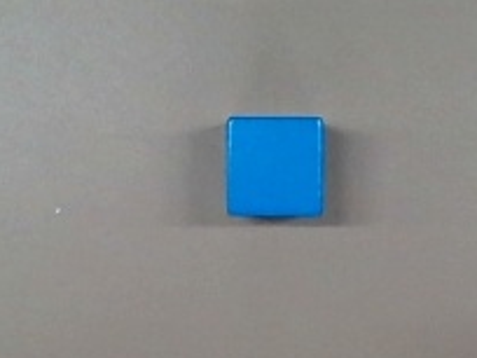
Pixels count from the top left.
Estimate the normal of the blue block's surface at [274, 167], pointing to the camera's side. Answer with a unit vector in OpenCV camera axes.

[-0.01, 0.01, -1.00]

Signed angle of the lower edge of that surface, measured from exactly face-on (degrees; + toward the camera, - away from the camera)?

0

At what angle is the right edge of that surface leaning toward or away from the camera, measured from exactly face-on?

2 degrees away from the camera

